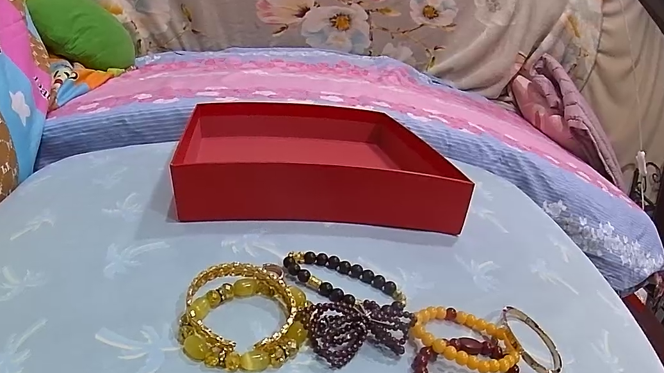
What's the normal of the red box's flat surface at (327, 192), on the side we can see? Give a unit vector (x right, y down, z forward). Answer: x=0.19, y=0.42, z=-0.89
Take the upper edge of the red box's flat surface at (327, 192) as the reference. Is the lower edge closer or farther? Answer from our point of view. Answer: farther
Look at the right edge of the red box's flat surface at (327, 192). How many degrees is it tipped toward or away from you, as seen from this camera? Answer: 12° away from me
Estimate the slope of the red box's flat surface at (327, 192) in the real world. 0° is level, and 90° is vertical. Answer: 89°
